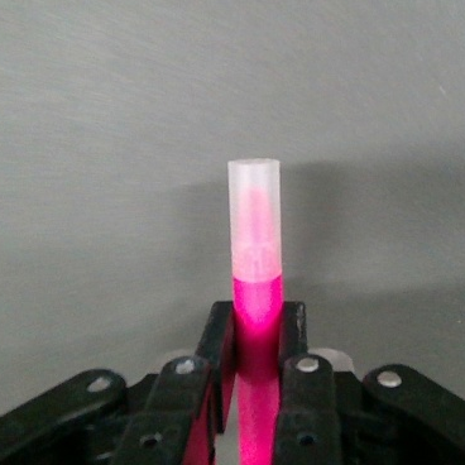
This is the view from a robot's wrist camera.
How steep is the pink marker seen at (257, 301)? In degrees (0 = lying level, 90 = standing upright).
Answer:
1 degree.
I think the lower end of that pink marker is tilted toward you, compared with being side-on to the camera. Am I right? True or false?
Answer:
False.
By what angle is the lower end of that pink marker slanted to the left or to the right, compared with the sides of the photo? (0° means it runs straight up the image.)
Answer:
1 degree right.
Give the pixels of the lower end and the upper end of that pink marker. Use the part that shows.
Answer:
(259, 464) and (255, 159)
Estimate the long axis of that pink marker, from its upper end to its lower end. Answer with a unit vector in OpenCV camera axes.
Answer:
[0.02, 0.98, 0.22]
